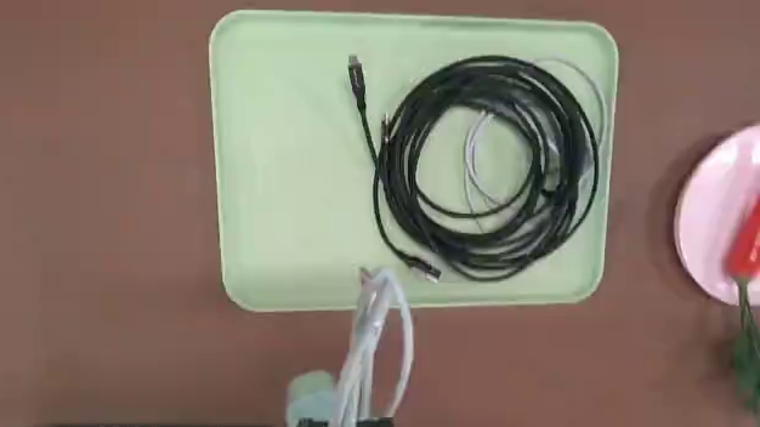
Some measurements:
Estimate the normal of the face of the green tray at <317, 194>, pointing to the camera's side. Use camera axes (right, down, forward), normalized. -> x=0.12, y=-0.01, z=-0.99
